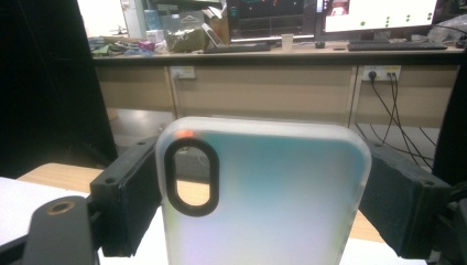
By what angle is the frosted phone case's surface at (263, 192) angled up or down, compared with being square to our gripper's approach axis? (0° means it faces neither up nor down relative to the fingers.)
3 deg down
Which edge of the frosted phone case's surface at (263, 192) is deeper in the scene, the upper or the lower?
Lower
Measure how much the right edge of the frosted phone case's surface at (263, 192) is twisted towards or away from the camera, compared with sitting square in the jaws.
3 deg towards
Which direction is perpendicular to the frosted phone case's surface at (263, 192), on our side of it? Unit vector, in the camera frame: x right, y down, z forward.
(-0.05, 0.35, -0.93)
